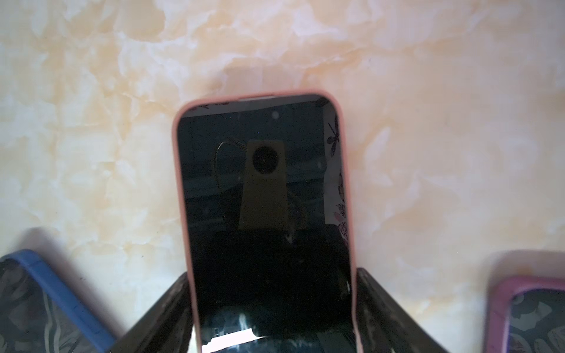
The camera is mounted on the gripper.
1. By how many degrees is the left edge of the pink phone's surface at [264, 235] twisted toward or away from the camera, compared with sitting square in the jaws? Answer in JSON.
{"direction": "away", "degrees": 1}
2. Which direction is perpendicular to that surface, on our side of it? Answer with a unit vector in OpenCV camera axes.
x=0.04, y=0.02, z=-1.00
